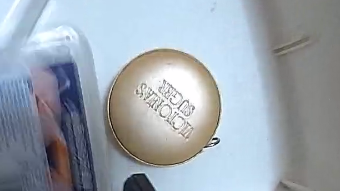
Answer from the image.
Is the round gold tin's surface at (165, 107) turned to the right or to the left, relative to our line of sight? To the right.
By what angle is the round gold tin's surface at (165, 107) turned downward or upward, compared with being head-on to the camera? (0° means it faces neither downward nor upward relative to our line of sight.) Upward by 3 degrees.
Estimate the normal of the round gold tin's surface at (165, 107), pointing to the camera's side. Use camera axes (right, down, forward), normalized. [0.17, -0.09, -0.98]
